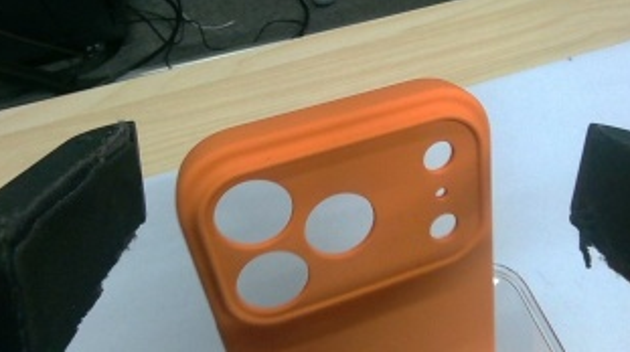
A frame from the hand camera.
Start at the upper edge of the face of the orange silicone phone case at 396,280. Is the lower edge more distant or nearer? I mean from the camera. More distant
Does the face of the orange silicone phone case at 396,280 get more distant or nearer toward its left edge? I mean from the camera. Nearer
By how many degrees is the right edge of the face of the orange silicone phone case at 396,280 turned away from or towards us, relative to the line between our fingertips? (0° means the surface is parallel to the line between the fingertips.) 15° away
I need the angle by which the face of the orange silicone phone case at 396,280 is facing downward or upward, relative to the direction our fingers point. 4° down
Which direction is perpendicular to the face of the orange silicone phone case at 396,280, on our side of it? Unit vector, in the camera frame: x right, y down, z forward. (0.25, 0.48, -0.84)
